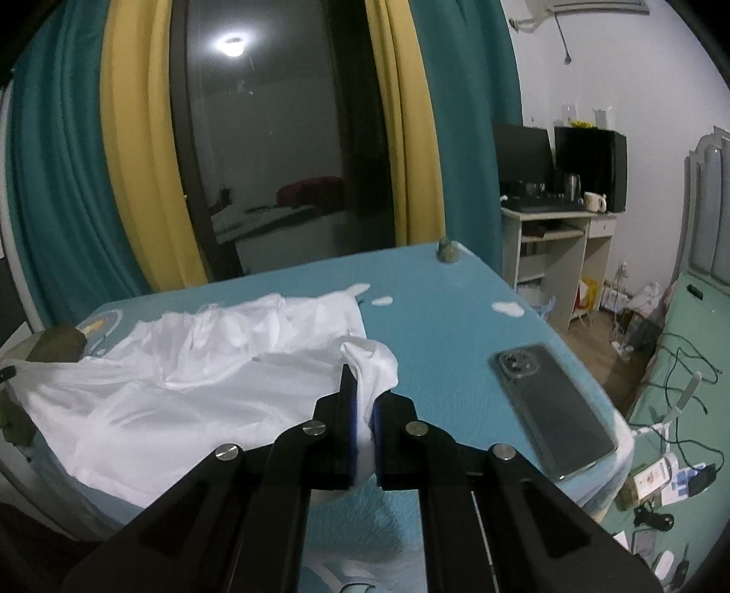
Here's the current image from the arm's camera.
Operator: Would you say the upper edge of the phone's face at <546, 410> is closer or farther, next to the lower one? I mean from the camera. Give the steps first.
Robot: Normal (right, down, forward): [-0.13, -0.86, -0.50]
Result: Farther.
